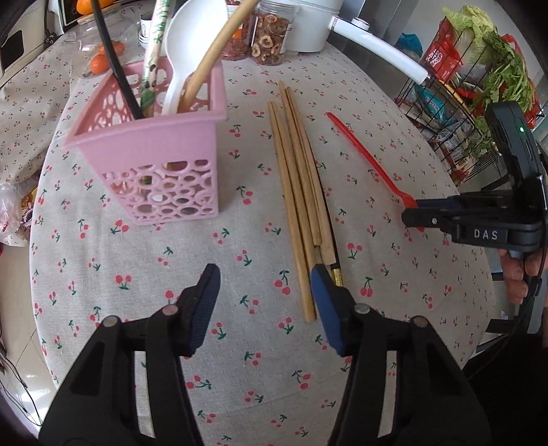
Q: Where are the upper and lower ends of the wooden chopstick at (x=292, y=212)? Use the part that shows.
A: (x=269, y=102) and (x=309, y=322)
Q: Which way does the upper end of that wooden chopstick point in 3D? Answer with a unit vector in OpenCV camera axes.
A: (-0.13, -0.92, 0.38)
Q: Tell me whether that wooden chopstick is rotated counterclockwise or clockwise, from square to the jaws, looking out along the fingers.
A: CCW
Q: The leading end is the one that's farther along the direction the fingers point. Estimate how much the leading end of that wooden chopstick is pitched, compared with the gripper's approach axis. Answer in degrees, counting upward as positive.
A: 50
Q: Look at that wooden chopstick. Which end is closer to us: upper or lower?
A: lower
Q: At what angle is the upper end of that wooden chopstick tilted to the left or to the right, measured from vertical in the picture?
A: 10° left
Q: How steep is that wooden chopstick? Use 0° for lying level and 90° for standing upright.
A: 1°
